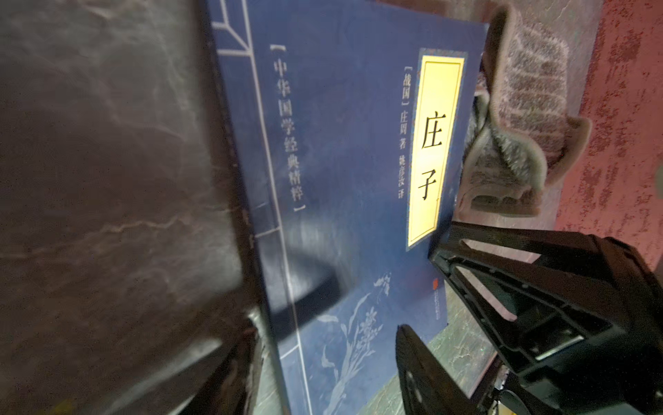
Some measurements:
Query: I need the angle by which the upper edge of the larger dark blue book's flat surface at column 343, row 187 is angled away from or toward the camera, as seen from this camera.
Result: 12 deg toward
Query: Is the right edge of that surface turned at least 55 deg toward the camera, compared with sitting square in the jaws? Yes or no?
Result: No
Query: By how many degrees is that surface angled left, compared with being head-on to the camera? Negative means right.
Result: -39
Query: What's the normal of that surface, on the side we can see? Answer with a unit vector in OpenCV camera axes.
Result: [0.58, 0.23, -0.78]
